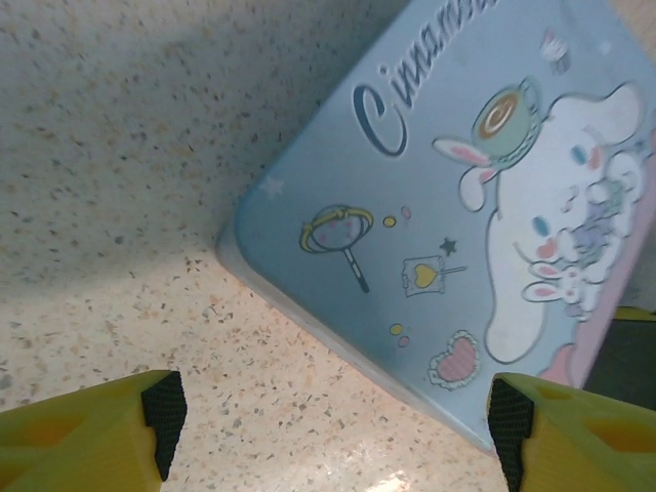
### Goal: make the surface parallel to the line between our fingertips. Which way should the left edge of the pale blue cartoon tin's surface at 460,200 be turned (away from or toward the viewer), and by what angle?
turn it away from the viewer by 22°

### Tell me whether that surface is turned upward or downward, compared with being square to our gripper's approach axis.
up

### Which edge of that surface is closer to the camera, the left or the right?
left

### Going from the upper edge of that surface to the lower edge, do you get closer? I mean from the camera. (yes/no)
yes

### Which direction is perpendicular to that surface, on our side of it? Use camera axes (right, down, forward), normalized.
(0.35, -0.08, -0.93)

